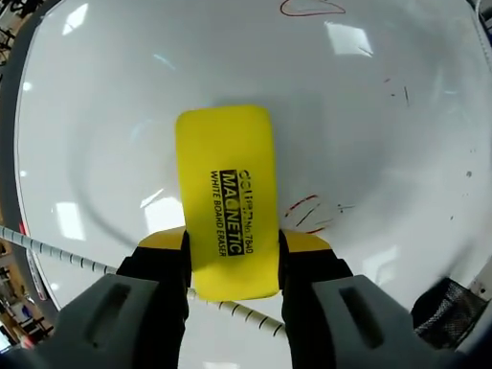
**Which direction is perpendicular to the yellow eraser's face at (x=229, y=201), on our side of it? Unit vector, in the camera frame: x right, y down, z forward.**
(0.06, 0.07, -1.00)

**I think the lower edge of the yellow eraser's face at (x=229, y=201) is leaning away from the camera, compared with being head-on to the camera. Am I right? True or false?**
True

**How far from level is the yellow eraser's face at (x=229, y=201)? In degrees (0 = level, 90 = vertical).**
6°

